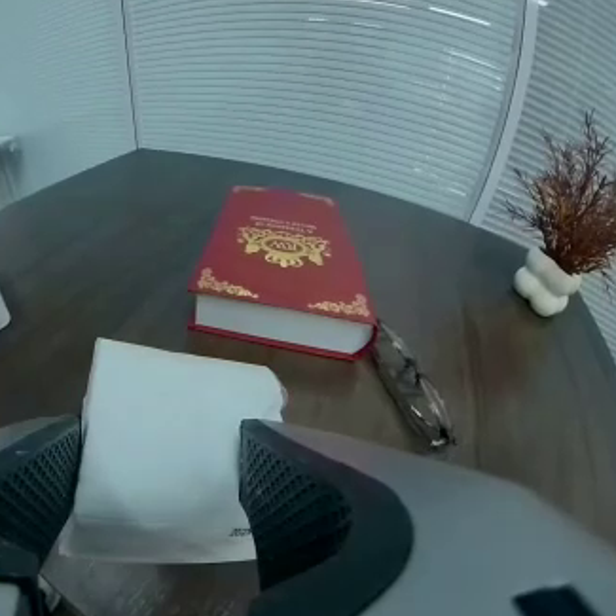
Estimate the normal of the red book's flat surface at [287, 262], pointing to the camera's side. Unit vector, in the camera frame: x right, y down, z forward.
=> x=0.27, y=-0.71, z=-0.65
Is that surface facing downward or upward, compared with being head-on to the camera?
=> upward
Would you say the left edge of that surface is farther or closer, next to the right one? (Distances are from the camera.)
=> closer
